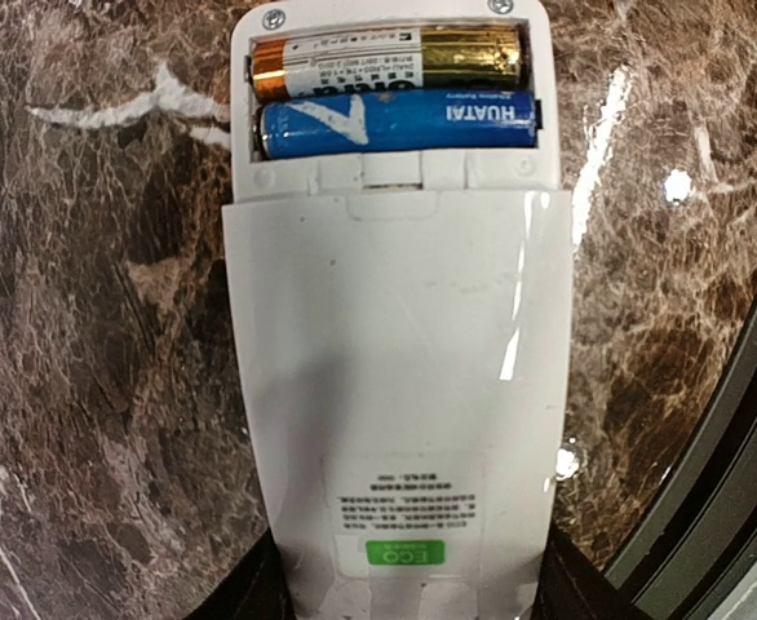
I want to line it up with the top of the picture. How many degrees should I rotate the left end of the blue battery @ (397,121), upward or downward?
Turn it 3° up.
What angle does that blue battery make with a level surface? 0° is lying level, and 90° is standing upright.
0°.
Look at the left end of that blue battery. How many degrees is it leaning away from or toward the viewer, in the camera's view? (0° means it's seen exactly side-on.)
4° away.
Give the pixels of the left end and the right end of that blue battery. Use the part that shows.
(259,133) and (535,121)
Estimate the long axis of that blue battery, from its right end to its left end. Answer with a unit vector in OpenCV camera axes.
[-0.99, 0.02, 0.12]
